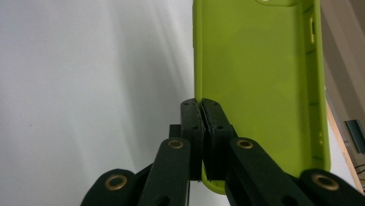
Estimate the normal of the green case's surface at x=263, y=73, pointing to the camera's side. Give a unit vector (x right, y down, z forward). x=0.01, y=-0.04, z=-1.00
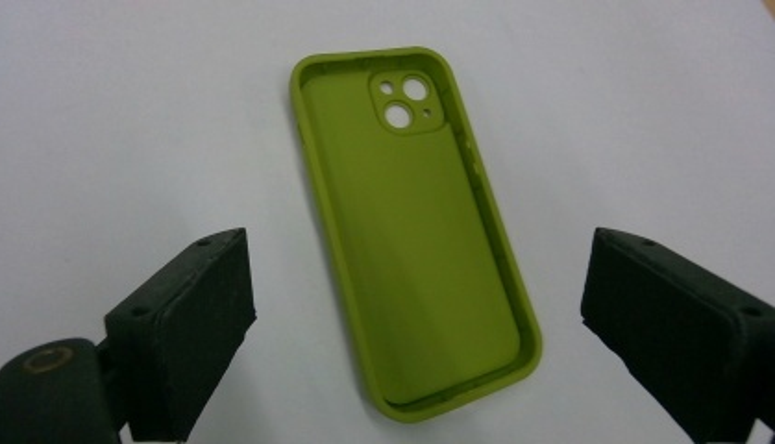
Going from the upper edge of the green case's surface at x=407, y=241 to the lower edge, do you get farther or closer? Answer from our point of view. closer
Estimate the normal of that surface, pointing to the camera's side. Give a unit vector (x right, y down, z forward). x=0.24, y=-0.25, z=-0.94
